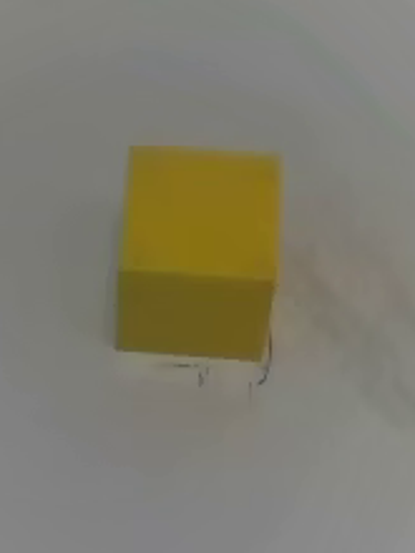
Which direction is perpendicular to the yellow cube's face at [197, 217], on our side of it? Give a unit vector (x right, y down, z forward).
(0.02, -0.53, -0.85)
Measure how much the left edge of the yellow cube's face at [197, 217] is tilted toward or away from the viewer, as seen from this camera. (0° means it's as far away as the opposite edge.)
1 degree toward the viewer
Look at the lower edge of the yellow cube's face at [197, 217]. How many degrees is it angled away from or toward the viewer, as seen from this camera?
34 degrees toward the viewer
